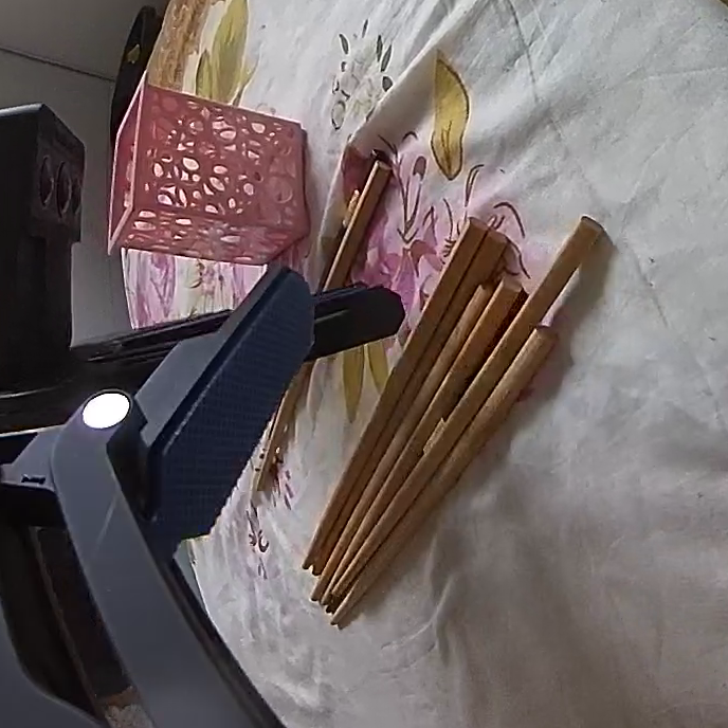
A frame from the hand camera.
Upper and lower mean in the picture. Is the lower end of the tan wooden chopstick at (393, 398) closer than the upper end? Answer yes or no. no
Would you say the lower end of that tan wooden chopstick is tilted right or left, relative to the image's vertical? left
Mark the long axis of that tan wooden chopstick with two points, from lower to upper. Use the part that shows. (309, 569) and (480, 224)
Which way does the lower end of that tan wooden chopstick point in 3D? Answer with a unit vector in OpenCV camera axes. (-0.34, 0.72, 0.60)
